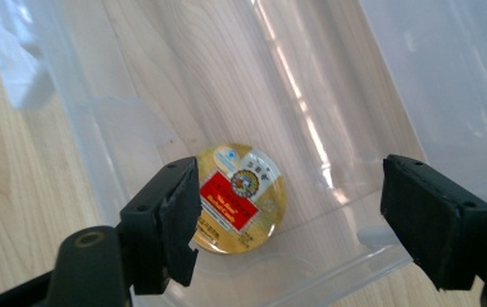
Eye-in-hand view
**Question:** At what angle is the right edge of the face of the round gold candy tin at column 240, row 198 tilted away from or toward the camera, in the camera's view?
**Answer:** 5 degrees away.

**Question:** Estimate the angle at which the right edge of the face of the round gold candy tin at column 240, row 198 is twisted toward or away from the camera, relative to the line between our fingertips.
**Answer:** 10 degrees away.

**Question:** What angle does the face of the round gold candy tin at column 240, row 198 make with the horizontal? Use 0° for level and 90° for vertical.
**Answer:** 2 degrees.

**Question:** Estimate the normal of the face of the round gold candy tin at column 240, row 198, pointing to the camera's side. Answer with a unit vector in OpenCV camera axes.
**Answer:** (0.09, -0.10, -0.99)

